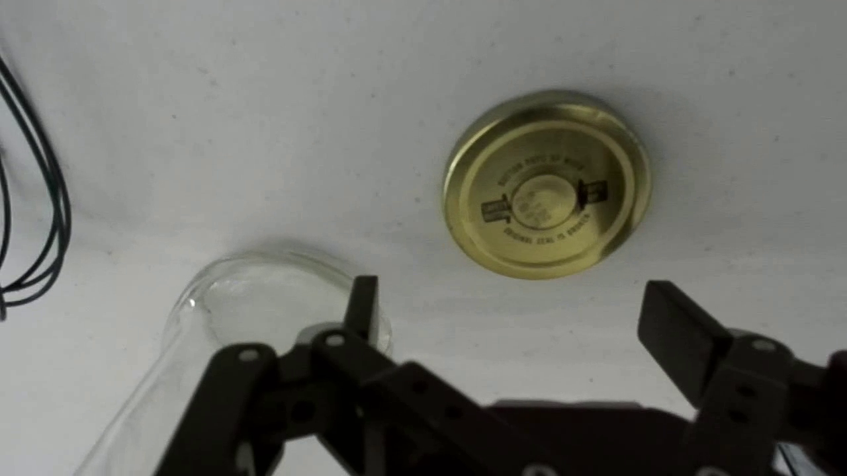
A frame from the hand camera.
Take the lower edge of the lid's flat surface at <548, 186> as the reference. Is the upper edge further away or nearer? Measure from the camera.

nearer

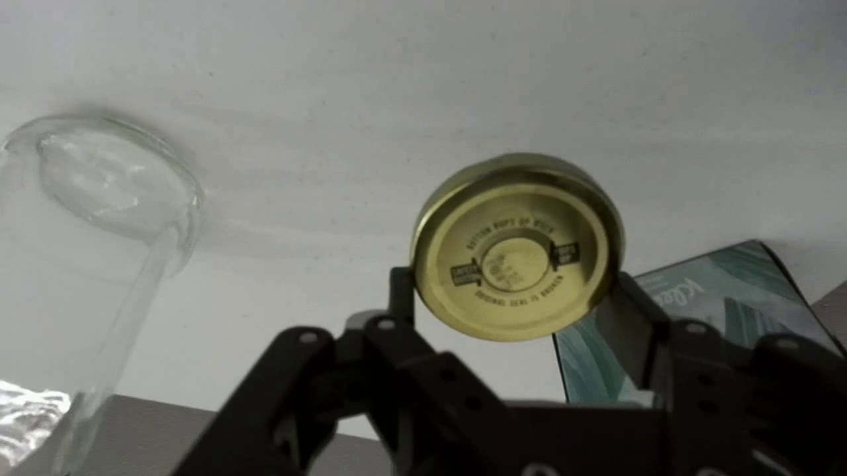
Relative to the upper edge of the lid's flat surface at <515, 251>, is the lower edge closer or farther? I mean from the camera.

farther

